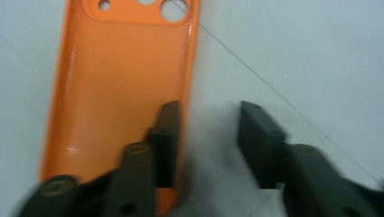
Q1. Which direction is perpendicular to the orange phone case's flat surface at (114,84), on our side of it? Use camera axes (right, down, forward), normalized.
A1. (-0.06, -0.06, -1.00)

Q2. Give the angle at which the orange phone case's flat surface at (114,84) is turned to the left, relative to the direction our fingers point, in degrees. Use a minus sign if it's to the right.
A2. 5

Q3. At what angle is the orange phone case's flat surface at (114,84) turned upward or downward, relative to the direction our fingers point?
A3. 21 degrees upward

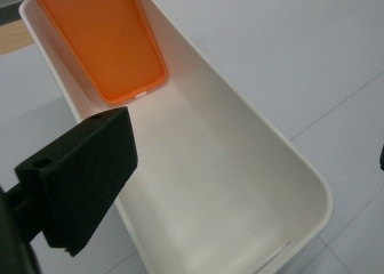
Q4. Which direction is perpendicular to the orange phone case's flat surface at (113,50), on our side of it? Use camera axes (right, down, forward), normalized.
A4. (0.35, 0.44, -0.83)

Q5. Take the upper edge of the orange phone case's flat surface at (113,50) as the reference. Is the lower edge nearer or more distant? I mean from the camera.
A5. More distant

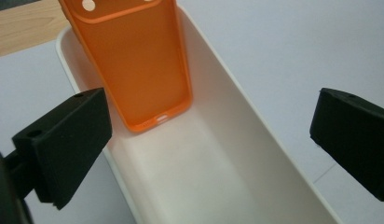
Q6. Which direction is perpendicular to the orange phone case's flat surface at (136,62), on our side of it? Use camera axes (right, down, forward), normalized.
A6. (0.45, 0.57, -0.69)

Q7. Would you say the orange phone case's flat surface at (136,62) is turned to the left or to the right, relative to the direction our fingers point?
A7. To the right

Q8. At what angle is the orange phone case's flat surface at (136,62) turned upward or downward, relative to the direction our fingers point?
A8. 23 degrees downward

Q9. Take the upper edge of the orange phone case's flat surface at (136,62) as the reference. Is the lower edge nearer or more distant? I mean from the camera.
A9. More distant

